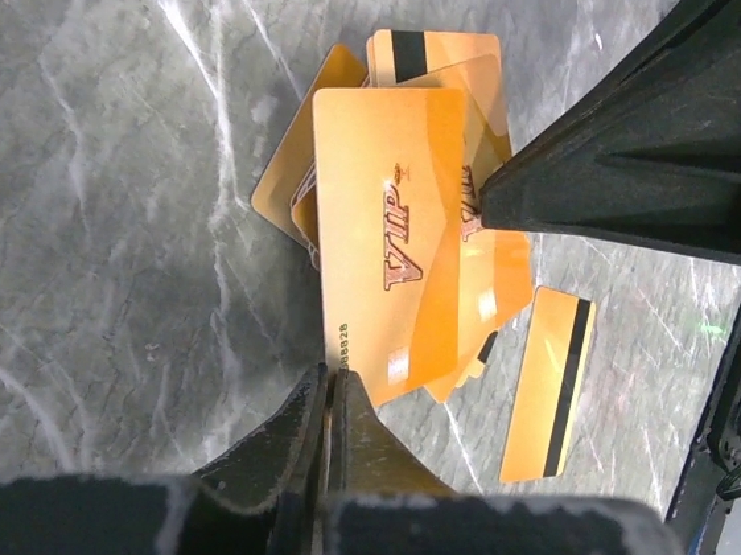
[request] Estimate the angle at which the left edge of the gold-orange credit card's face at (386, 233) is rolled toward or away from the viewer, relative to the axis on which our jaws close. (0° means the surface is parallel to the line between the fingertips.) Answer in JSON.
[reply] {"direction": "toward", "degrees": 38}
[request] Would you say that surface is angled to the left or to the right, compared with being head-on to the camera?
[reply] right
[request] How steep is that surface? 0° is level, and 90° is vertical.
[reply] 4 deg
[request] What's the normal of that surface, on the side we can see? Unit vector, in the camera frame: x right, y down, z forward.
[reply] x=0.62, y=0.13, z=-0.77
